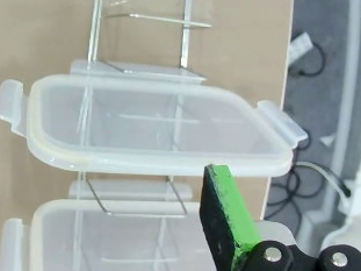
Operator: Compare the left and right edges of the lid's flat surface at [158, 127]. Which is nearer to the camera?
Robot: the left edge
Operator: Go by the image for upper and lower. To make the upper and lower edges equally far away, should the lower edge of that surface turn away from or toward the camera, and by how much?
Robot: turn it away from the camera by 65°
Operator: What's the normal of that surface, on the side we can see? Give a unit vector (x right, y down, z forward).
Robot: x=0.21, y=-0.88, z=-0.42
